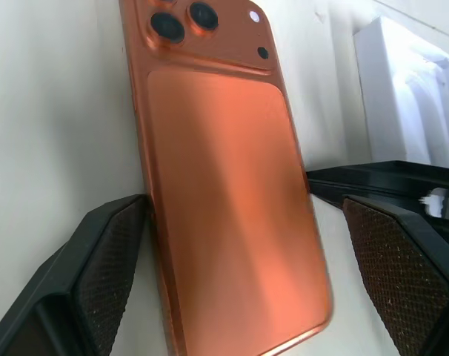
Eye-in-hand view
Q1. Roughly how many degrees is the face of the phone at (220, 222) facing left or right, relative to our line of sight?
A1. Right by 37°

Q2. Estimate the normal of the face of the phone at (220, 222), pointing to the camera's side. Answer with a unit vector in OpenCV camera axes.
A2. (0.61, -0.23, -0.76)

